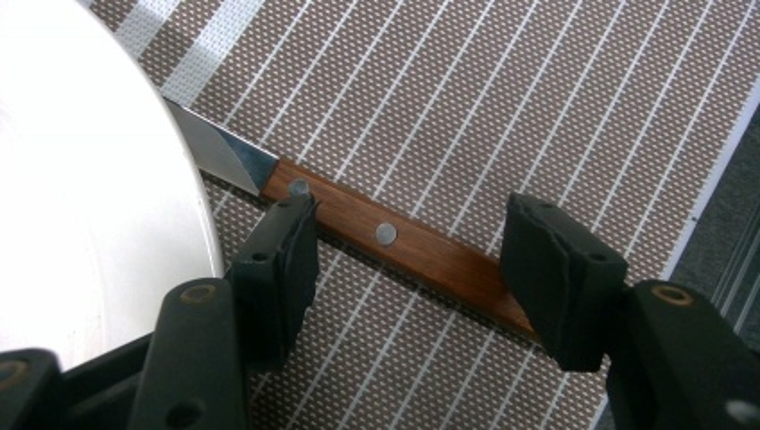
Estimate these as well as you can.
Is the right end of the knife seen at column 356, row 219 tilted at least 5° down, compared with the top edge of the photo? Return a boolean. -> true
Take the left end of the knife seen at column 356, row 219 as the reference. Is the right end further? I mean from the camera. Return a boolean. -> false
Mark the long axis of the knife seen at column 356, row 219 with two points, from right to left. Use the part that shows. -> column 546, row 318 and column 156, row 115
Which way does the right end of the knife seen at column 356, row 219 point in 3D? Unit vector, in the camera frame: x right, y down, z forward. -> (0.88, 0.46, -0.10)
